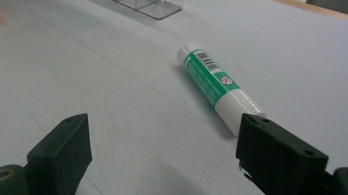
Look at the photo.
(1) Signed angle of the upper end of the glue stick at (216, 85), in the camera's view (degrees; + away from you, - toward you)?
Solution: 35
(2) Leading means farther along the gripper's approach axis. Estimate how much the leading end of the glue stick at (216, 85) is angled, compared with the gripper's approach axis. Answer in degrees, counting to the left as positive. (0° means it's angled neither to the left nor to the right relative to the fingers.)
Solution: 23
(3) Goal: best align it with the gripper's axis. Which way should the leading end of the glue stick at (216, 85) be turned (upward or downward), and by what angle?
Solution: Turn it down by 33°.
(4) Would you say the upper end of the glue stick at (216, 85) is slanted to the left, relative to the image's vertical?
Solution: Yes.
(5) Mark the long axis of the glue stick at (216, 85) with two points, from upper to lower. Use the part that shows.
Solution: (184, 45) and (251, 126)
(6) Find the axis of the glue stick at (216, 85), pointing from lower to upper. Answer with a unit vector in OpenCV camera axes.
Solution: (-0.41, -0.69, 0.60)
